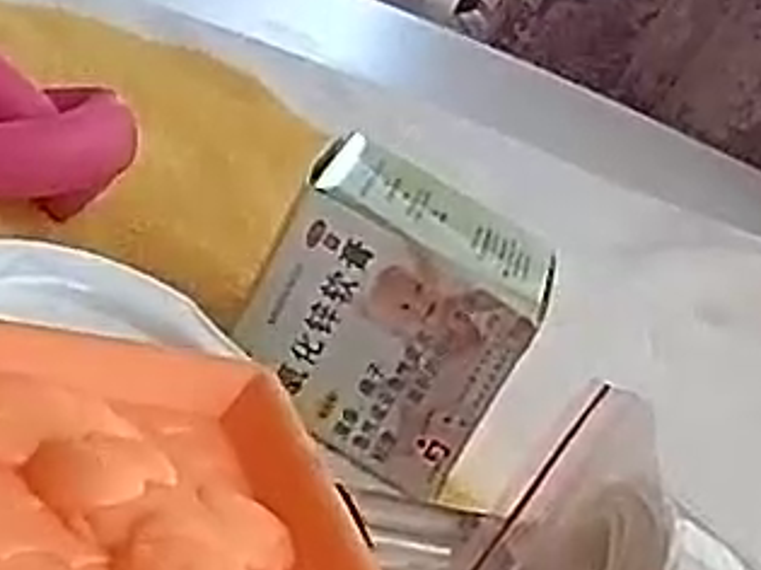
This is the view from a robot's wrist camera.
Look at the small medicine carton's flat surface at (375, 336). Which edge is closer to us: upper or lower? The upper edge
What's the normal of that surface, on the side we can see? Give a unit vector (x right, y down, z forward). (-0.17, 0.32, -0.93)
